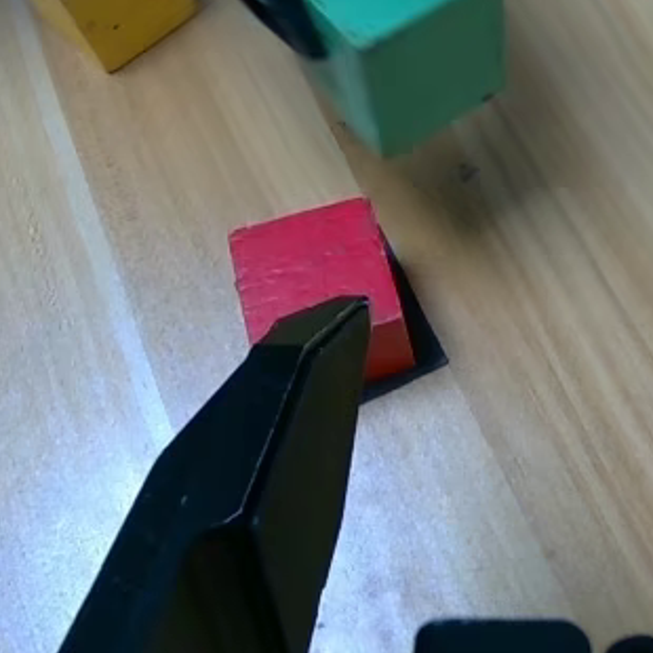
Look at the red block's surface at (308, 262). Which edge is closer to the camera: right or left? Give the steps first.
Normal (right, down, forward): x=-0.20, y=-0.37, z=-0.90
Result: right
